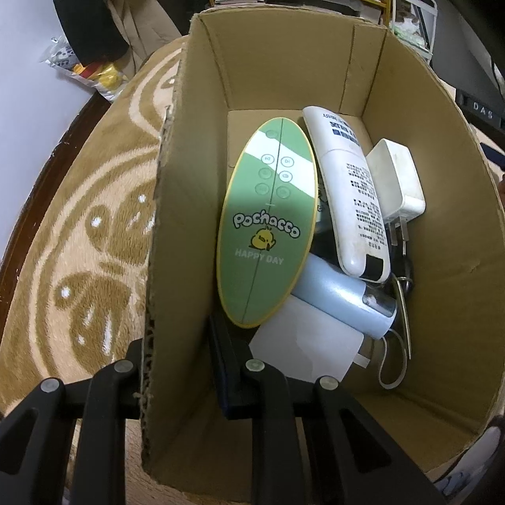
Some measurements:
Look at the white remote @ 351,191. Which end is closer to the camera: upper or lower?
lower
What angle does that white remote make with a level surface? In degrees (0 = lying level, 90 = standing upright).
3 deg
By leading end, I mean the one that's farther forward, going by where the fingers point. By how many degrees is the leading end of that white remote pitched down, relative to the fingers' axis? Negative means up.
-56
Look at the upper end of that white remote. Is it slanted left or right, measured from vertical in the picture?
left
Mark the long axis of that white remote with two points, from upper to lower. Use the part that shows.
318,102 and 367,284
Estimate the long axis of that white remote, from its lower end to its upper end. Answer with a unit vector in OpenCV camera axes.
x=0.01, y=-0.93, z=0.36
